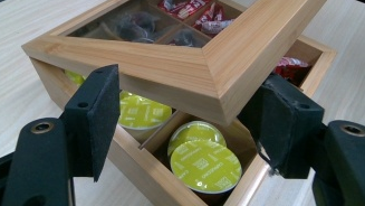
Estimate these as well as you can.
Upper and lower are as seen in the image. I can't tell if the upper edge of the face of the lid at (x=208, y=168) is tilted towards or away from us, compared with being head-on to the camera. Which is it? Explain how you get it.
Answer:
Normal (right, down, forward): x=0.06, y=-0.83, z=-0.55
Result: away from us
